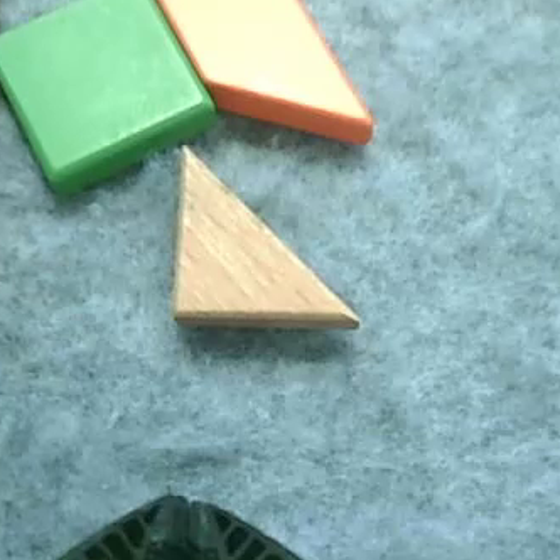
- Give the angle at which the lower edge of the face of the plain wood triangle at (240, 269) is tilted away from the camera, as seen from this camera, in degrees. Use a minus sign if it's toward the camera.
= -21
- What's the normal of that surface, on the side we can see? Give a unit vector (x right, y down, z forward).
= [0.03, -0.35, -0.94]
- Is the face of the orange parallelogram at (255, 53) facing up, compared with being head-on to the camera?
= Yes.
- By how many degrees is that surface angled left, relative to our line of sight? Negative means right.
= -1
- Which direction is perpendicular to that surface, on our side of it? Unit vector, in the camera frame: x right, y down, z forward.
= [0.05, -0.35, -0.93]
